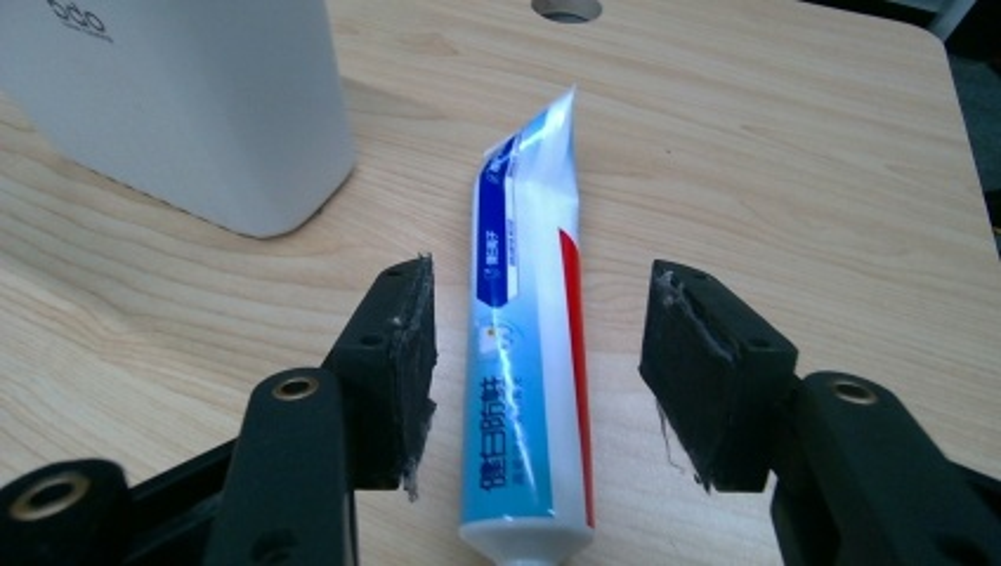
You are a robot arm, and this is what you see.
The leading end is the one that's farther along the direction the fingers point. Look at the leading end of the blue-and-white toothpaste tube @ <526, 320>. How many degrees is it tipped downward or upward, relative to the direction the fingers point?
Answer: 35° up
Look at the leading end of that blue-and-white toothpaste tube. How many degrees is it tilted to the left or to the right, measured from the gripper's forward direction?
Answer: 3° right
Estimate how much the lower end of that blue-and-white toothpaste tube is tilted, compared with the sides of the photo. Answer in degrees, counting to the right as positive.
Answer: 0
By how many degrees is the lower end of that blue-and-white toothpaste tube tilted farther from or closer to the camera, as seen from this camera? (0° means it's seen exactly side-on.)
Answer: 40° closer
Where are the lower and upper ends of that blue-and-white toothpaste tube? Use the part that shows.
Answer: <524, 565> and <528, 90>
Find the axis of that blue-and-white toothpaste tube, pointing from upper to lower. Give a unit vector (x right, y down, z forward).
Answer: (-0.04, 0.80, -0.60)
